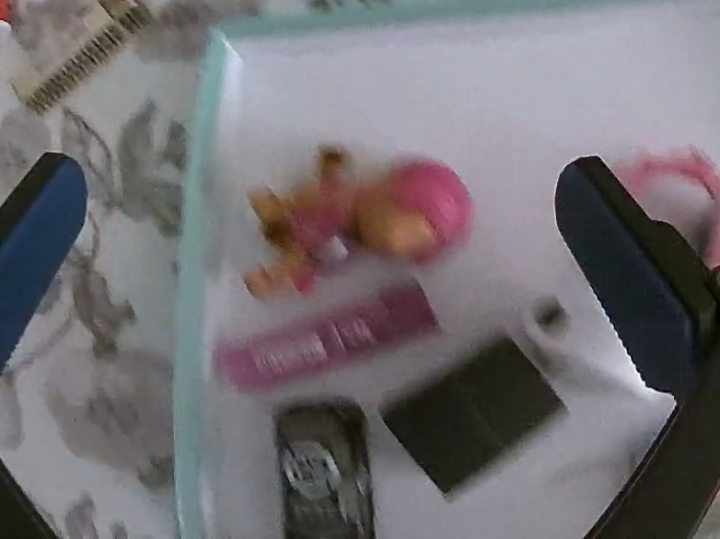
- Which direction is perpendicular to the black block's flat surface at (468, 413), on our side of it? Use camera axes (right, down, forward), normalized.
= x=-0.06, y=-0.06, z=-1.00
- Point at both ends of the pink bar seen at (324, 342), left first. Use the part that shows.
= (217, 375) and (429, 301)
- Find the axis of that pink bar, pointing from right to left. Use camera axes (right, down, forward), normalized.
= x=-0.92, y=0.39, z=0.10
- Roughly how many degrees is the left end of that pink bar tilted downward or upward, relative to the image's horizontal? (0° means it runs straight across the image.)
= 19° down
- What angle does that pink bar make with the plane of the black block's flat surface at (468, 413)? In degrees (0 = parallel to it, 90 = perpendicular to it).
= 4°
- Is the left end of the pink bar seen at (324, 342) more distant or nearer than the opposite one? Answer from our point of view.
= More distant
